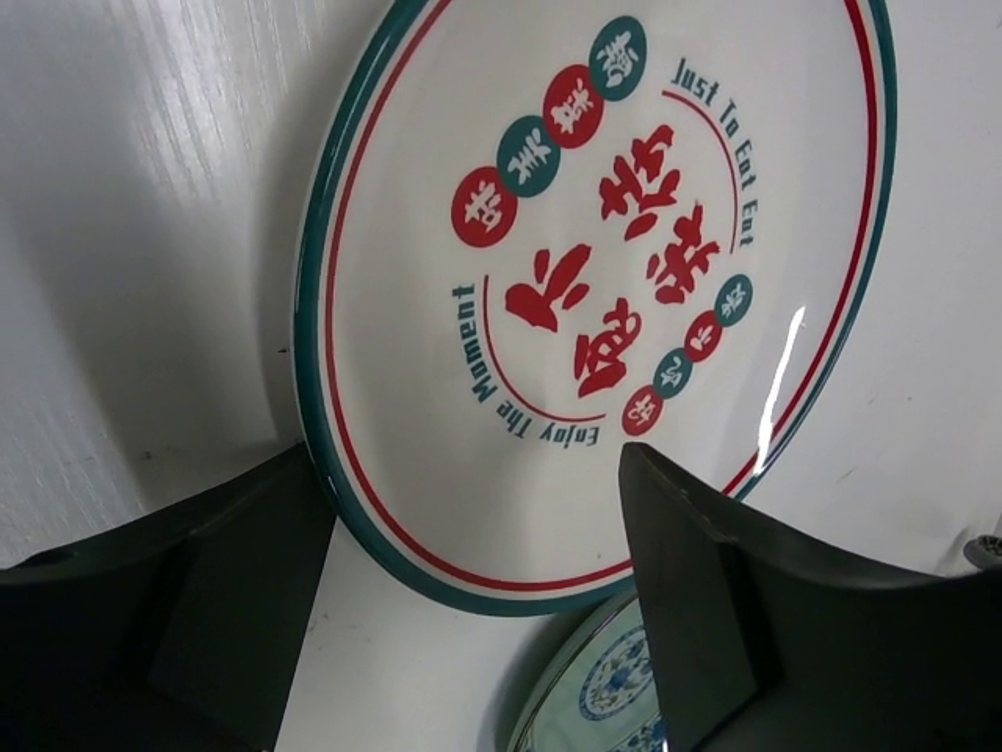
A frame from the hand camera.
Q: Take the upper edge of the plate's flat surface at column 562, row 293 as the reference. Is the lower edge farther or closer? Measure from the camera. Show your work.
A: Normal (right, down, forward): x=0.54, y=0.38, z=-0.75
Result: Farther.
